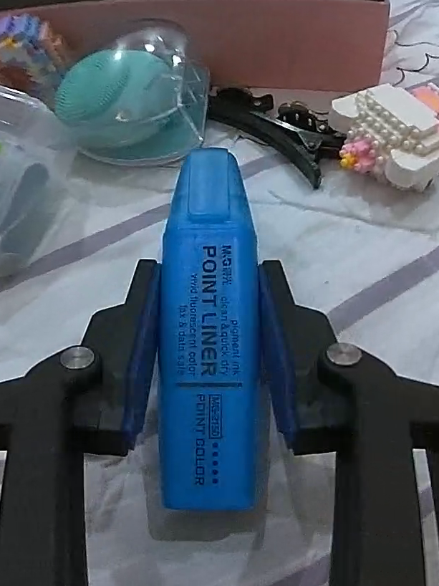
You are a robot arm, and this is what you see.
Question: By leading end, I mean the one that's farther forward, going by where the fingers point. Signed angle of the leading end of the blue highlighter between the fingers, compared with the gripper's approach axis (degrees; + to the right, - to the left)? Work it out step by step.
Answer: Ends: upper <207, 148>; lower <211, 510>
Axis, lower to upper (right, down, forward): [-0.02, -0.91, 0.41]
Fingers: [-0.03, -0.52, 0.85]
Result: 0

